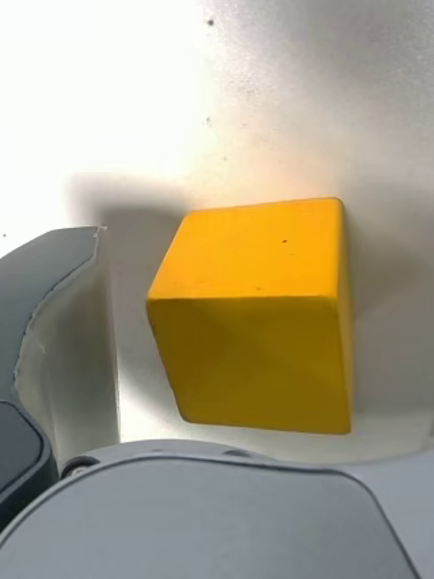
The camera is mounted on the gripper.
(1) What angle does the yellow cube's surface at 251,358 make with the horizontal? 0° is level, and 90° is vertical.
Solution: 4 deg
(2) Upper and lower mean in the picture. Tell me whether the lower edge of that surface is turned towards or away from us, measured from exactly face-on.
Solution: away from us
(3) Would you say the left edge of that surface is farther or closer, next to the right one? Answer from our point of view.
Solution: farther
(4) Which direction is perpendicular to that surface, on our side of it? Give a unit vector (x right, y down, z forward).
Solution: x=-0.17, y=0.54, z=-0.82
